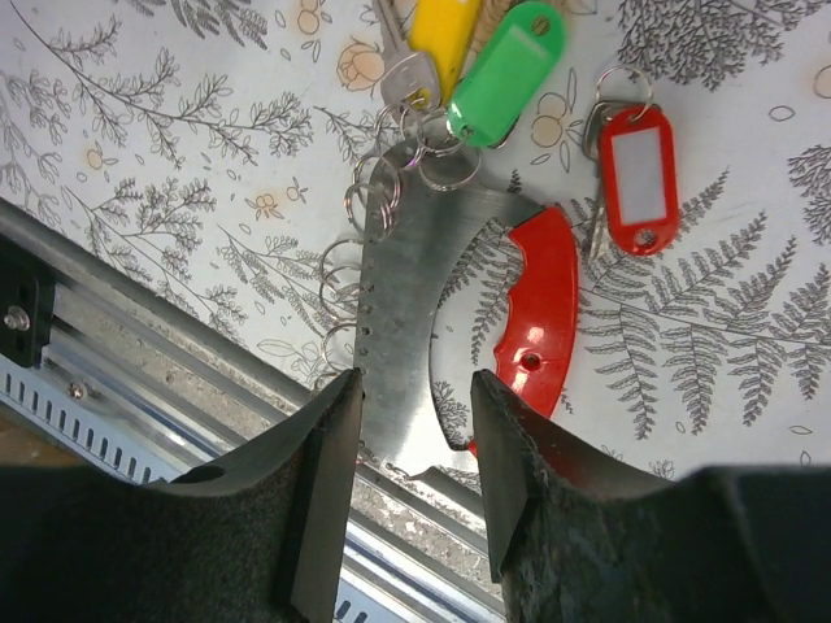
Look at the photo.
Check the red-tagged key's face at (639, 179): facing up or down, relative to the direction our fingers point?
up
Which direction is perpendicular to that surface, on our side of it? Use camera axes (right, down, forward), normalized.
[-0.27, 0.35, -0.90]
